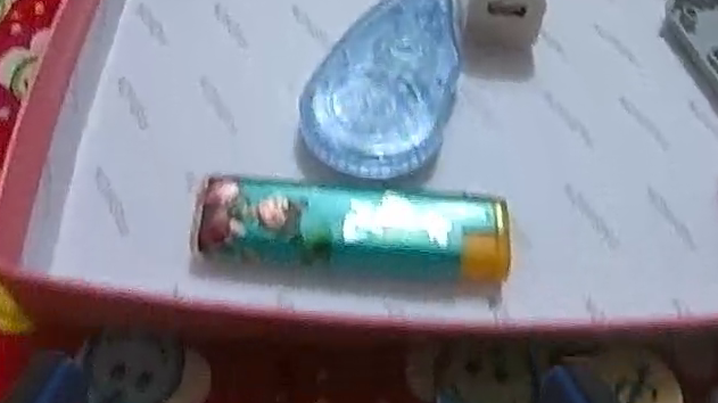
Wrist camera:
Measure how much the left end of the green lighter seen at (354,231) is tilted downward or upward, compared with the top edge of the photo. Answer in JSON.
{"direction": "up", "degrees": 7}

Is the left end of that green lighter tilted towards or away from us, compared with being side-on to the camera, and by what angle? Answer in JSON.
{"direction": "none", "degrees": 0}

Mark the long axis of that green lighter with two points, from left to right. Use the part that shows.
(195,212) and (512,248)

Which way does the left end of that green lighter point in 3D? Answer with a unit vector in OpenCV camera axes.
x=-0.99, y=-0.11, z=-0.01

